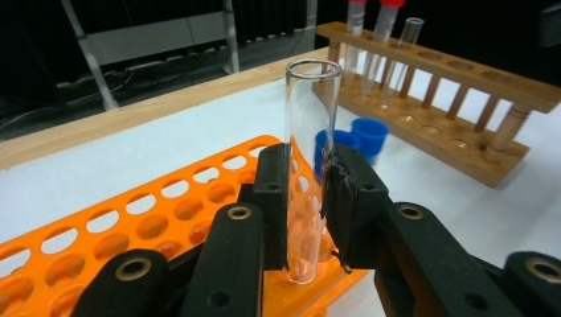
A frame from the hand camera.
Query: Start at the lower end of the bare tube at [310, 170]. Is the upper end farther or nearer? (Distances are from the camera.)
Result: nearer
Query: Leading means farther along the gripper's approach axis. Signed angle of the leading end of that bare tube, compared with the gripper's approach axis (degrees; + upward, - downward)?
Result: -72
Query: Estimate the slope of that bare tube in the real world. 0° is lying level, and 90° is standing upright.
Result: 85°
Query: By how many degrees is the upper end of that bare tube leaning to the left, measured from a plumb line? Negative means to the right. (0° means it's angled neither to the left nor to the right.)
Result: 0
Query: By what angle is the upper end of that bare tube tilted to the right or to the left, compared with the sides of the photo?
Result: 5° to the right
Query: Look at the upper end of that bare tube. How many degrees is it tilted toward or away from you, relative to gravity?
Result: 5° away from me
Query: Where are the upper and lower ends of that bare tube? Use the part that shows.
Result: [319, 60] and [300, 283]
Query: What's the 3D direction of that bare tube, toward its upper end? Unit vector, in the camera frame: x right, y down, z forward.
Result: x=0.01, y=-0.82, z=-0.58
